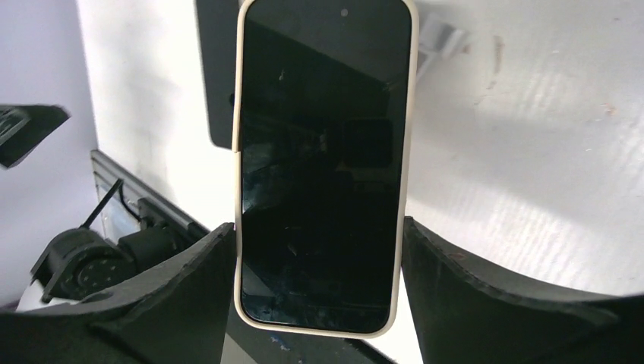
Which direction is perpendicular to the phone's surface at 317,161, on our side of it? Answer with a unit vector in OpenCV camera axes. (-0.12, 0.10, -0.99)
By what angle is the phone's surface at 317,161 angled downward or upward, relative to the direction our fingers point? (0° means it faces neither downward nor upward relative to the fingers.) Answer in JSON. {"direction": "up", "degrees": 44}
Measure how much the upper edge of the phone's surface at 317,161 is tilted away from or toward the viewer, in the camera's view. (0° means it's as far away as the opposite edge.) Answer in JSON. {"direction": "toward", "degrees": 2}
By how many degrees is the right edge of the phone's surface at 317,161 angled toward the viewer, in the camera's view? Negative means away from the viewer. 7
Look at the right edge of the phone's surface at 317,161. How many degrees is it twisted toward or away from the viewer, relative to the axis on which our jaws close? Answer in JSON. {"direction": "toward", "degrees": 6}
